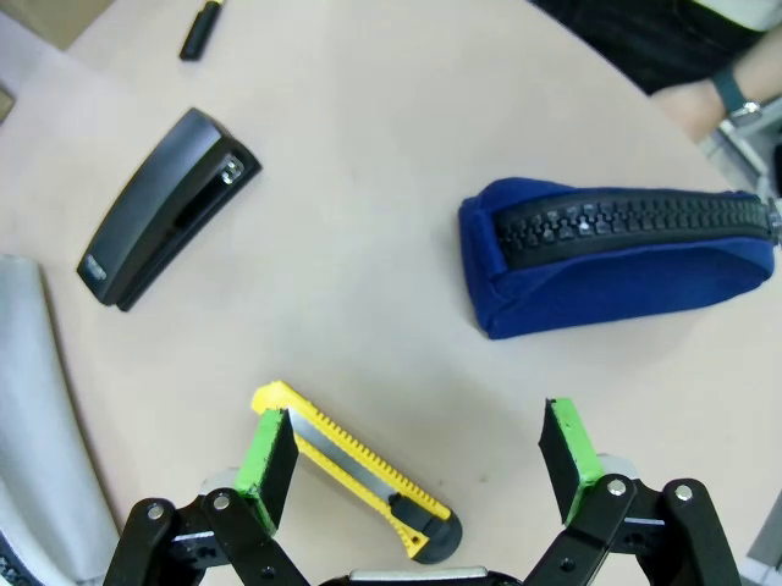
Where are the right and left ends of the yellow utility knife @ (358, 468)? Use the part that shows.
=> (456, 548) and (265, 382)
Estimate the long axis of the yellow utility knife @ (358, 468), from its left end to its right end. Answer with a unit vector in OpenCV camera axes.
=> [0.73, 0.69, -0.02]
